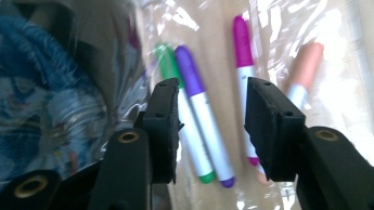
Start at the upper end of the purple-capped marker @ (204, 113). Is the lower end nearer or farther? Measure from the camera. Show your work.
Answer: Ends: lower (230, 187); upper (180, 46)
Axis, upper to lower (right, down, forward): x=0.33, y=0.94, z=0.07
Result: Farther.
